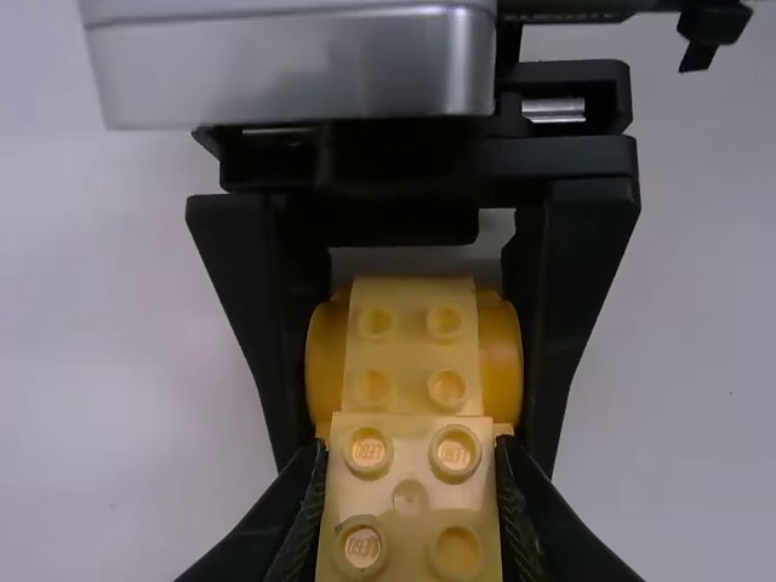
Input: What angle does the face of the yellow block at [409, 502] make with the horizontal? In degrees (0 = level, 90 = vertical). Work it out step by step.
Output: Normal (right, down, forward): x=-0.05, y=-0.47, z=-0.88
Up: x=-0.03, y=-0.52, z=-0.85
Result: 4 deg
